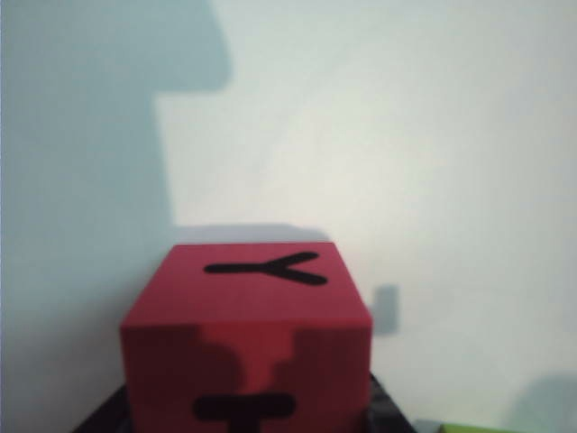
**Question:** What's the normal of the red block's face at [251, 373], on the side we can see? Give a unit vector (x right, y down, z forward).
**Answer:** (0.05, 0.27, -0.96)

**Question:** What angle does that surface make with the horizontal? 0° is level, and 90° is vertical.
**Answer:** 3 degrees

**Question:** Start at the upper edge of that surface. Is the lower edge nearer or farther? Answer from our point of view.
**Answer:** farther

